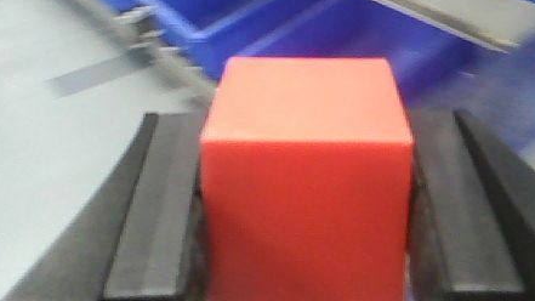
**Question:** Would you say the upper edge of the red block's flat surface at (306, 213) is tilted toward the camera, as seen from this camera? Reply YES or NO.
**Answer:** YES

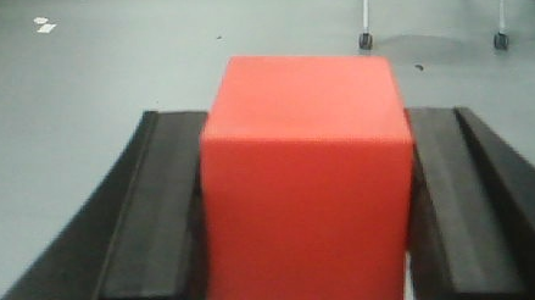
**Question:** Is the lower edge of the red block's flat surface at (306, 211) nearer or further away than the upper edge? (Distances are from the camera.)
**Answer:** further away

